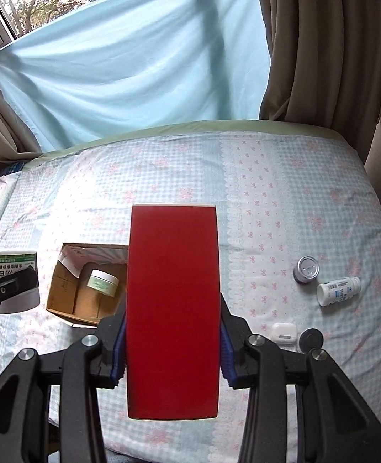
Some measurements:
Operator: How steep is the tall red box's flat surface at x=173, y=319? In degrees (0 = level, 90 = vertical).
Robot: 16 degrees
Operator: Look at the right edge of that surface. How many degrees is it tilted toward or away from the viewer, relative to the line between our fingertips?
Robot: 0 degrees
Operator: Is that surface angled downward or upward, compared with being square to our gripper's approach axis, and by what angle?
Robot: 30 degrees upward
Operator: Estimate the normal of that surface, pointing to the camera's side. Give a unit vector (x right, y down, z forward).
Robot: (0.09, -0.31, -0.95)
